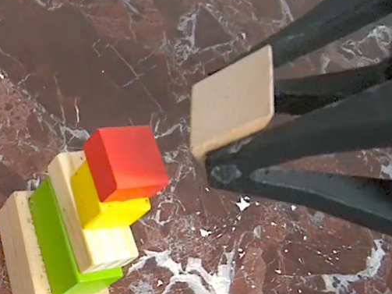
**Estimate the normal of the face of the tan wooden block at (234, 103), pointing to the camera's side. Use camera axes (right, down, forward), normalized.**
(-0.43, -0.56, -0.71)

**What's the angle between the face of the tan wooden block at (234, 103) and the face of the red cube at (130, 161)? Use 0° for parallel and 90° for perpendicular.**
64 degrees.

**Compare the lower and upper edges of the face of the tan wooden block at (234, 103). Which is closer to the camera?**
Lower.

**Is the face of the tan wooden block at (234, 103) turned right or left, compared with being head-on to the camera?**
Left.

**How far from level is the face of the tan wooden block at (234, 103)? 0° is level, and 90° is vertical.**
64 degrees.

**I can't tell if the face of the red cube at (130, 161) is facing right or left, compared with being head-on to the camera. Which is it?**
Right.

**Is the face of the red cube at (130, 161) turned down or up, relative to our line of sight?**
Up.

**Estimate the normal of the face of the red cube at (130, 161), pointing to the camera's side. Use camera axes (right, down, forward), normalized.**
(0.62, -0.48, -0.62)

